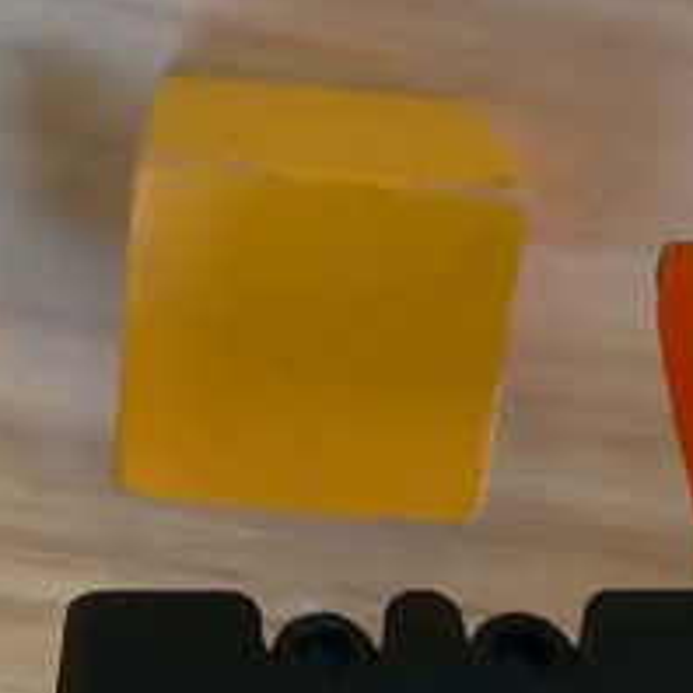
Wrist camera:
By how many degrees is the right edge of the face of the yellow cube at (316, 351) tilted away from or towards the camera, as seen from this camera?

away by 6 degrees

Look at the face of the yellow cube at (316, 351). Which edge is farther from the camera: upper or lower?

lower

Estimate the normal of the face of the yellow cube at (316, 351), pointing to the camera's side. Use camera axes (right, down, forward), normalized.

[0.12, 0.37, -0.92]

